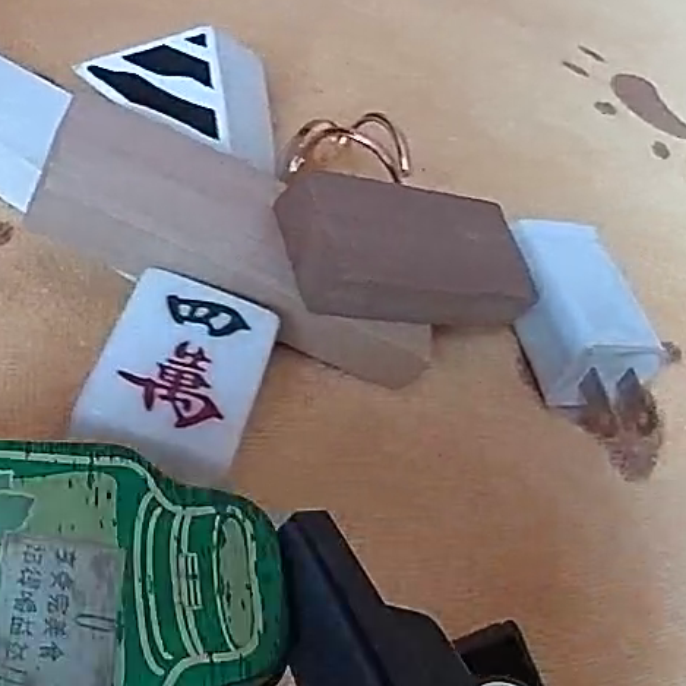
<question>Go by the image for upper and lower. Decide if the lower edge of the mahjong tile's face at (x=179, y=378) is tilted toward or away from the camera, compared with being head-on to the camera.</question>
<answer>Toward.</answer>
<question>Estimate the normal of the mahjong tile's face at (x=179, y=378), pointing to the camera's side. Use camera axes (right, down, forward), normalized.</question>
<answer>(0.34, -0.63, -0.70)</answer>
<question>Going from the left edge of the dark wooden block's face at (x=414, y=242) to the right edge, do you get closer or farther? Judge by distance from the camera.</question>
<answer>Farther.</answer>
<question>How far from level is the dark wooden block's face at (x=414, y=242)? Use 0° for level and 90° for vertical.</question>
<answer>17 degrees.</answer>
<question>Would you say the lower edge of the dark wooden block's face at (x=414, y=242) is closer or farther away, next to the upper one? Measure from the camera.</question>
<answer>Closer.</answer>
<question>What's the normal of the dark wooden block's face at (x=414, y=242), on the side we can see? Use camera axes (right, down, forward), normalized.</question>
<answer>(0.56, -0.43, -0.71)</answer>
